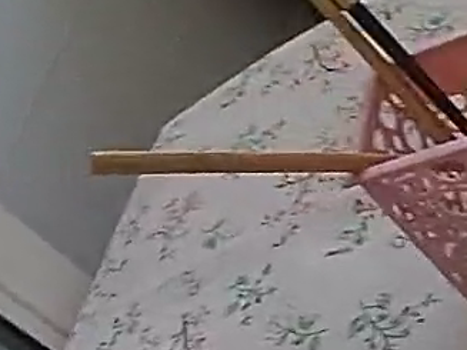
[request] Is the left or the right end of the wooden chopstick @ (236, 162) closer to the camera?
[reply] left
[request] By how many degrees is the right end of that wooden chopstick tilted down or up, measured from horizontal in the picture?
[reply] 0°
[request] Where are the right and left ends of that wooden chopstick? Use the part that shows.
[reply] (383, 161) and (90, 164)
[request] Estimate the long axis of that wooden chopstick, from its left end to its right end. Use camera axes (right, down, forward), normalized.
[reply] (0.92, -0.01, 0.40)
